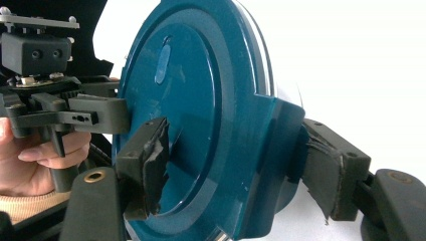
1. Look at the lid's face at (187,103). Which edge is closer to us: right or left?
the right edge
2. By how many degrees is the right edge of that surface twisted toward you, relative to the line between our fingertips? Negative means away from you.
47
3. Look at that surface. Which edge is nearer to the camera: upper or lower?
the lower edge
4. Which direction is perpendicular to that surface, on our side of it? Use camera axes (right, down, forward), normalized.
x=-0.73, y=-0.08, z=-0.68
